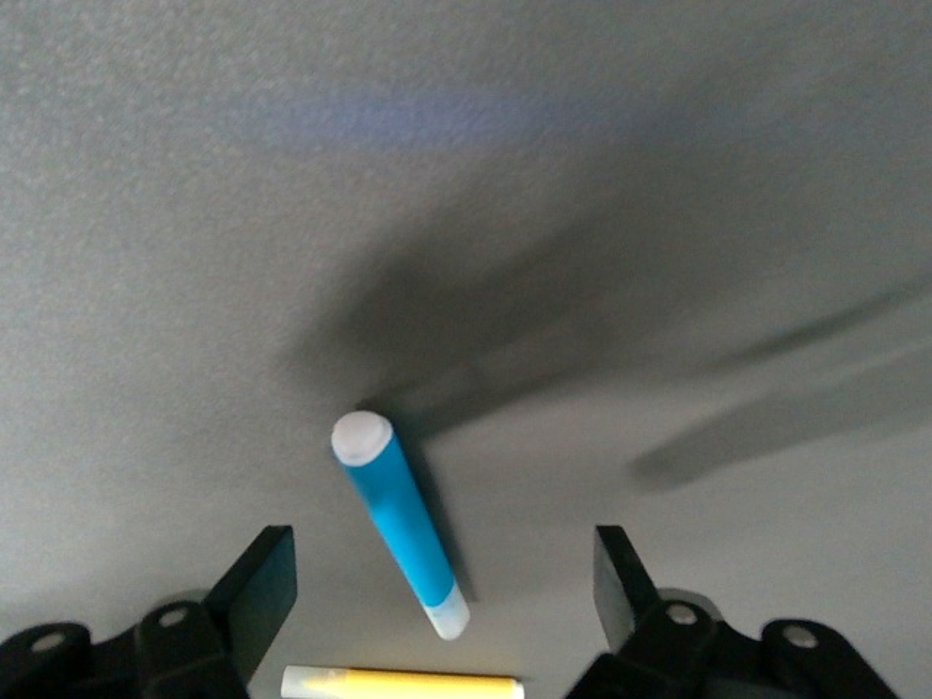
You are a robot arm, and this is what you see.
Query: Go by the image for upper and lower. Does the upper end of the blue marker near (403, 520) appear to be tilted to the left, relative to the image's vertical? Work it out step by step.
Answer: Ends: upper (354, 411); lower (457, 637)
Result: yes
